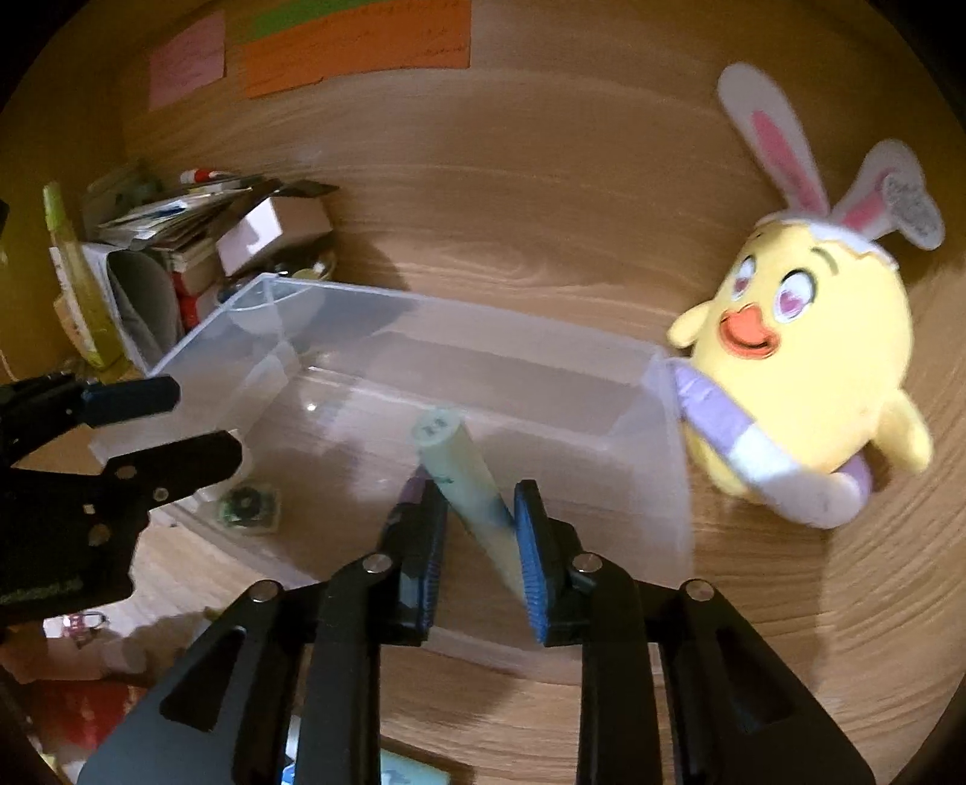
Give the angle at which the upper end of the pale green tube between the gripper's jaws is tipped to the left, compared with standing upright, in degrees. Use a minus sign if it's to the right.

28

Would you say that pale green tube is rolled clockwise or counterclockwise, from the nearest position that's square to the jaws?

CCW

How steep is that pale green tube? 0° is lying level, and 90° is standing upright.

60 degrees

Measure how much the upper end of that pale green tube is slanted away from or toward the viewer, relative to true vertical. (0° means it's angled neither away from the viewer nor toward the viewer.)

Away by 12 degrees

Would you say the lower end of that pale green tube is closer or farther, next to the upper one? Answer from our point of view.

Farther

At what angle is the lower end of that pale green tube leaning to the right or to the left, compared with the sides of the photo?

Right by 30 degrees

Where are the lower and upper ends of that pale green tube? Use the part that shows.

x=531, y=598 and x=426, y=412

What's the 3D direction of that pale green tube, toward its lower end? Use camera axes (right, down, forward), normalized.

(0.36, 0.83, 0.43)

